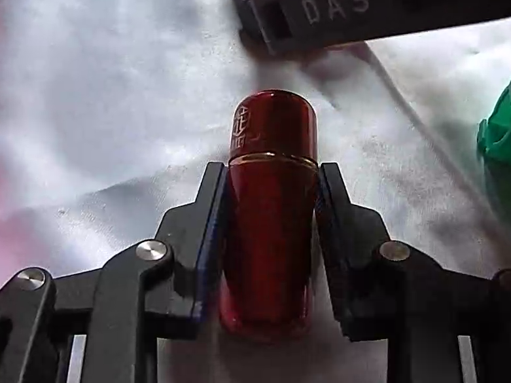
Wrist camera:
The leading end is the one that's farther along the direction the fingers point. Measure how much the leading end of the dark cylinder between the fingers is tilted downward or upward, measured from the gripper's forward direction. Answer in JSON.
{"direction": "up", "degrees": 44}

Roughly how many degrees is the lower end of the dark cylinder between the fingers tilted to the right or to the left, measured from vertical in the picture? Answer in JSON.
{"direction": "left", "degrees": 4}

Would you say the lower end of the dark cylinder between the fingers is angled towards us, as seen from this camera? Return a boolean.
true

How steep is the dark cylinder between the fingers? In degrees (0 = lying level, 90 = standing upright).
9 degrees

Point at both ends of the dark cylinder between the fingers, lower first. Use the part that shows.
(262, 340) and (279, 90)

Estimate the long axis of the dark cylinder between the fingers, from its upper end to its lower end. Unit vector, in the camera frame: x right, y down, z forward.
[-0.08, 0.97, -0.23]

